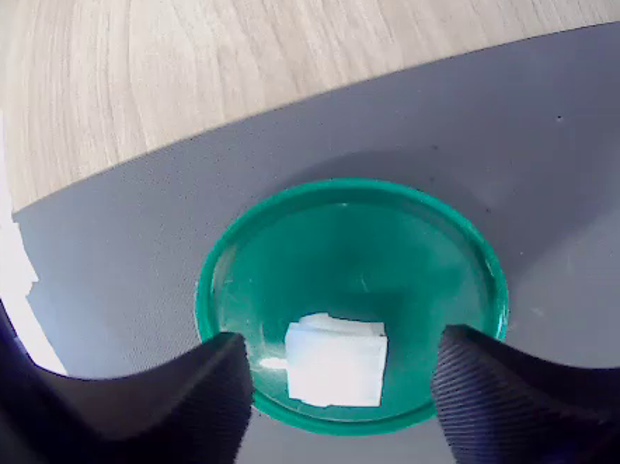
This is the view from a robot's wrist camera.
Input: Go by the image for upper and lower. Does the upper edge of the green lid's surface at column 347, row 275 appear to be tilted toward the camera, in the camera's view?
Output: Yep.
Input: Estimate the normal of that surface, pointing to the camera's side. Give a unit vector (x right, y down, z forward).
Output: [-0.10, 0.19, -0.98]
